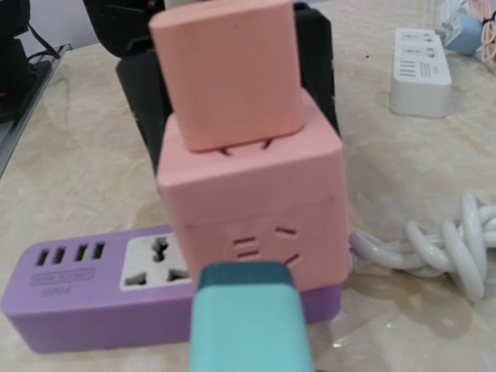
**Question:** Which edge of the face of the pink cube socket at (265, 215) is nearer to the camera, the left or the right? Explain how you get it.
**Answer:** Normal (right, down, forward): [0.08, 0.51, -0.86]
Result: Left.

